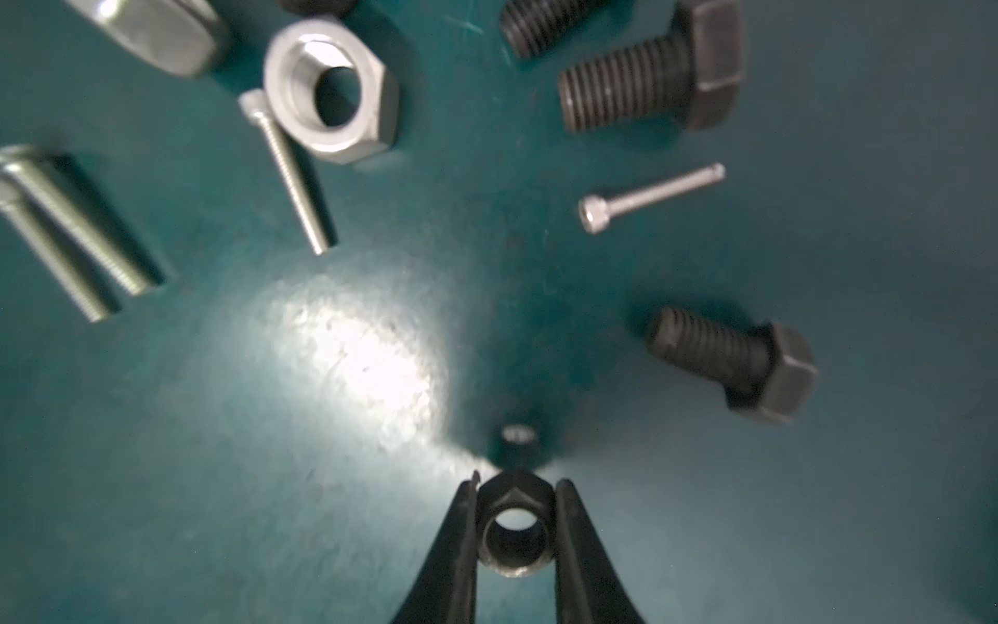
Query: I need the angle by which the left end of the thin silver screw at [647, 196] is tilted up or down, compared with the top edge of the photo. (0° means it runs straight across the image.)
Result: 19 degrees down
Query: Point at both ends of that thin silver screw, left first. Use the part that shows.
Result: [580, 219] and [725, 169]
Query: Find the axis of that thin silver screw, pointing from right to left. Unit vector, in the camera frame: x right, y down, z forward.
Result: (-0.95, 0.32, 0.01)
